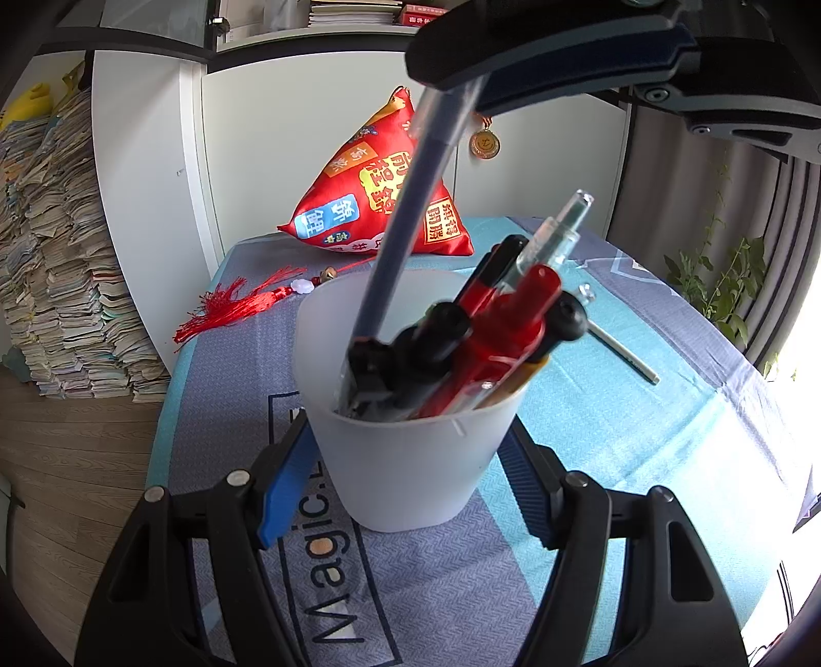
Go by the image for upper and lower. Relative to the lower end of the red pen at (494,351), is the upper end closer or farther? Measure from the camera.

Closer.

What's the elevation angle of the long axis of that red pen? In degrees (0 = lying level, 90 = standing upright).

70°.

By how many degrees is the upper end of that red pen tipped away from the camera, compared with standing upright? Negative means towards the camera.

1

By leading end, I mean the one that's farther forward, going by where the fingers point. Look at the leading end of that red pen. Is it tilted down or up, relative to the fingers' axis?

Down.

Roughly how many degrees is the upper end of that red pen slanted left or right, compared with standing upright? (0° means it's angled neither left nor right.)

Right by 20°.

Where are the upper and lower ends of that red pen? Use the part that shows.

(557,274) and (427,425)

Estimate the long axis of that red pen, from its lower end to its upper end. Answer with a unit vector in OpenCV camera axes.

[0.37, -0.65, -0.66]

